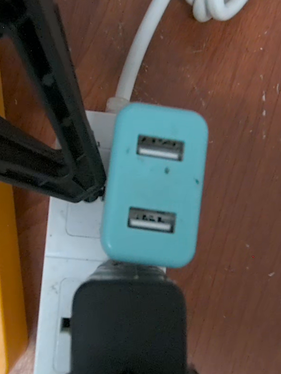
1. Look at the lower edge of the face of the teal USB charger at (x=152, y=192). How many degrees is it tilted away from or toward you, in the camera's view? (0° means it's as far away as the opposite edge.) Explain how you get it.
Normal (right, down, forward): x=0.06, y=-0.14, z=-0.99
Result: 7° toward
